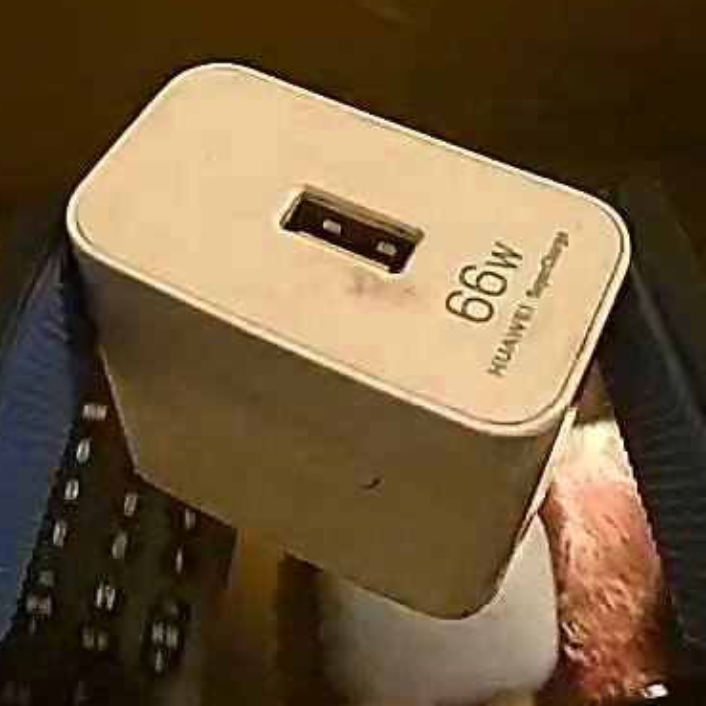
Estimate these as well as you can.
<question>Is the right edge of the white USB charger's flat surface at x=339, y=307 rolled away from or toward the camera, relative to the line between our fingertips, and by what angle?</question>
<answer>0°</answer>
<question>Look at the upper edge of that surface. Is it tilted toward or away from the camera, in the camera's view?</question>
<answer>away</answer>
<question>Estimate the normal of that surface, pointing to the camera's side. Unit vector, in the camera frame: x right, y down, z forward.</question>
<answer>(0.02, -0.48, -0.88)</answer>
